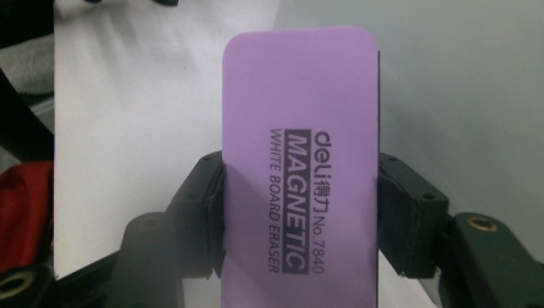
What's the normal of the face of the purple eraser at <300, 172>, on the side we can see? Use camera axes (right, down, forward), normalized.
(-0.15, -0.02, -0.99)

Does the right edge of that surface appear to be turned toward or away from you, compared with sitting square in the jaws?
toward me

